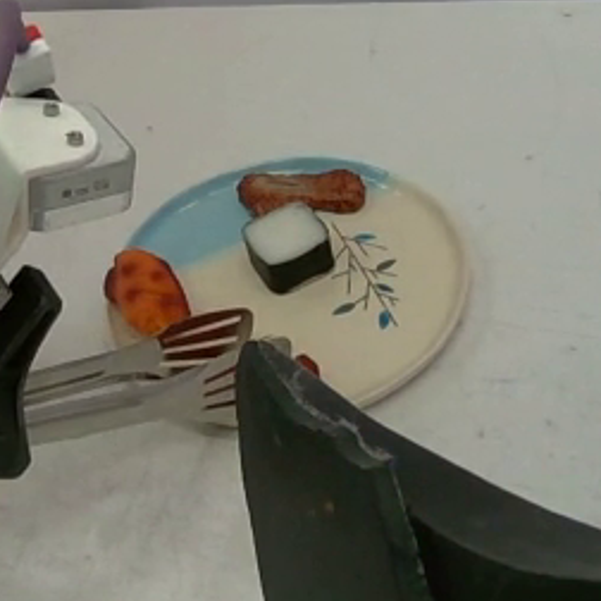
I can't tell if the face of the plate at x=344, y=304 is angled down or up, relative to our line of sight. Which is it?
Up

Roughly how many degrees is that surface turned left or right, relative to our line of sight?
8 degrees left

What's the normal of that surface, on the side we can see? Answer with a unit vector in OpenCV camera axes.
(-0.13, -0.68, -0.73)

